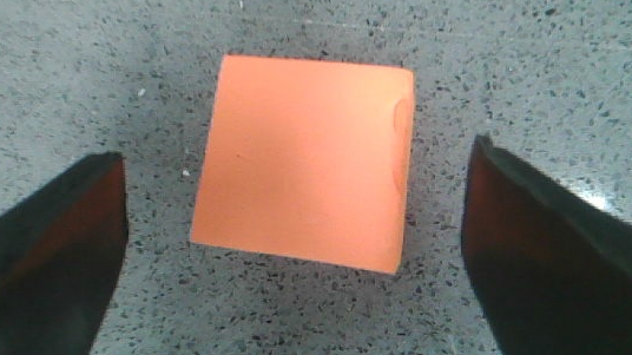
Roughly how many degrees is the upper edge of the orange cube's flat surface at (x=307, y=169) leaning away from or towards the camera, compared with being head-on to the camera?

Away from the camera by 6°

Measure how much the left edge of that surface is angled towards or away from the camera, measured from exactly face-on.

Away from the camera by 9°

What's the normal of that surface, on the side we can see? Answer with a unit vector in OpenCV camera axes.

[-0.14, -0.08, -0.99]

